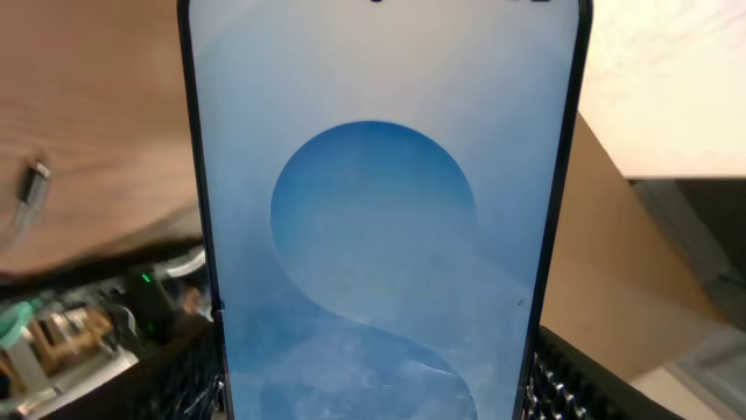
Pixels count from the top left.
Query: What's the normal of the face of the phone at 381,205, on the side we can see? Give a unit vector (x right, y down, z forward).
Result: (-0.08, 0.29, -0.95)
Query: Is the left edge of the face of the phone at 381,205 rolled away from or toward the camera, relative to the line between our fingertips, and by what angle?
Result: 4 degrees away from the camera
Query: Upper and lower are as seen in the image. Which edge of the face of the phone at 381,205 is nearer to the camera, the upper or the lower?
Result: the upper edge
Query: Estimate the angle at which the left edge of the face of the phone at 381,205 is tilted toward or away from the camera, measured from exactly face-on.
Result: 3 degrees away from the camera
